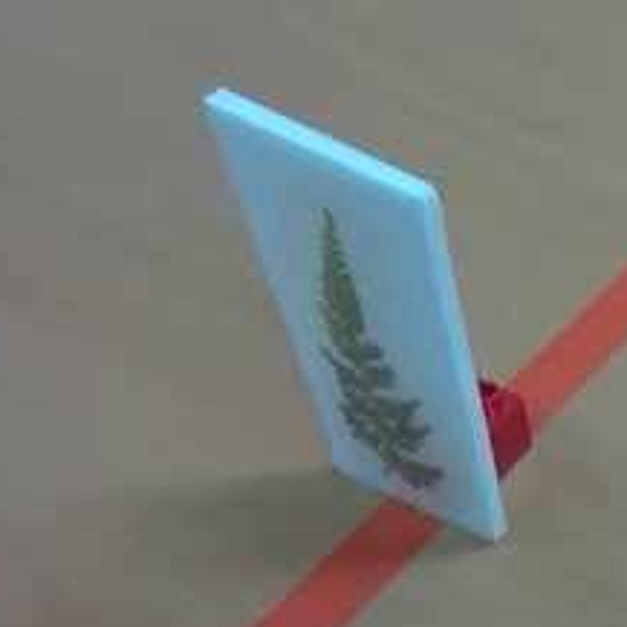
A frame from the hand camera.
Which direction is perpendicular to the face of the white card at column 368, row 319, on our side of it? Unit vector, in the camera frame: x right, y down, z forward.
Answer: [-0.65, 0.57, -0.50]
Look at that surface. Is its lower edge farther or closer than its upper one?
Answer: Farther.
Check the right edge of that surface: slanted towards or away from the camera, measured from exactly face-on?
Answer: Towards.
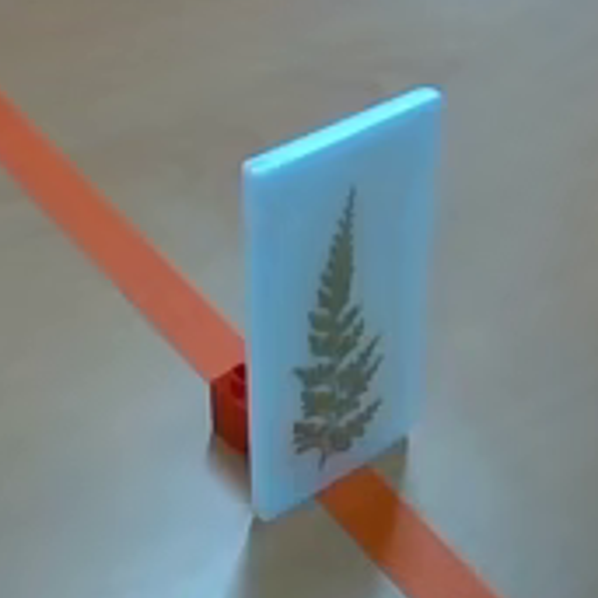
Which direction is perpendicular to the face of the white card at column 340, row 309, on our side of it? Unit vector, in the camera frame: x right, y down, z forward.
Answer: [0.60, 0.50, -0.62]
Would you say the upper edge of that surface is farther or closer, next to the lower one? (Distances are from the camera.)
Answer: Closer.
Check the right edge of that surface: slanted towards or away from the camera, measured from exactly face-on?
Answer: Away.
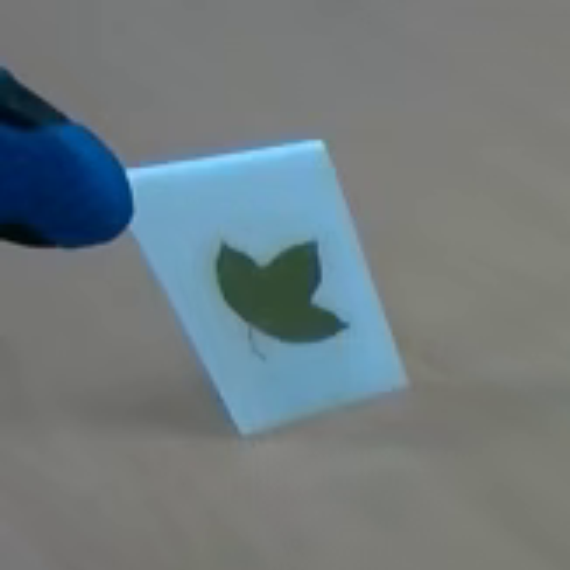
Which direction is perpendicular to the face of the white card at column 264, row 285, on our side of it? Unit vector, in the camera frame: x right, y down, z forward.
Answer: [0.21, 0.57, -0.79]
